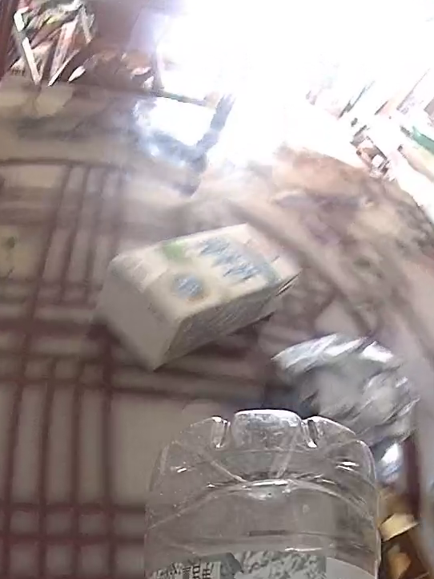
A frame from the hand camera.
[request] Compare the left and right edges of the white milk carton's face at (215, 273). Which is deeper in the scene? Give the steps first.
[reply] Normal (right, down, forward): (0.40, -0.72, -0.56)
Result: right
